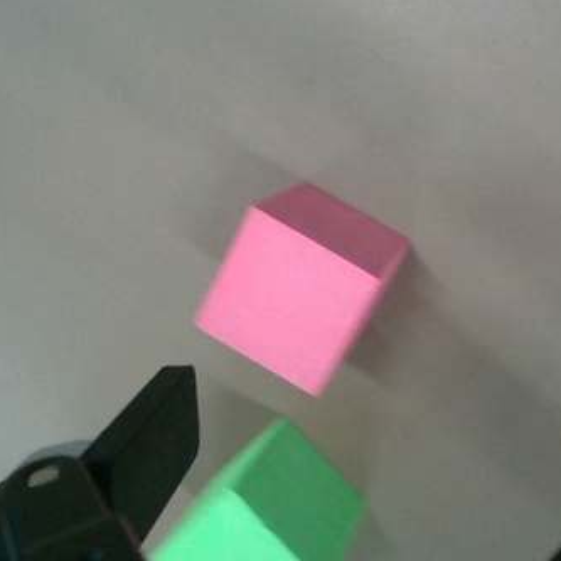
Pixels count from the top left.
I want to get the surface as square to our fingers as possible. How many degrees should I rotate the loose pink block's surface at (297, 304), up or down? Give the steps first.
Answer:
Normal (right, down, forward): (-0.35, 0.31, -0.88)
Fingers: (0.22, -0.26, 0.94)
Result: Turn it up by 3 deg
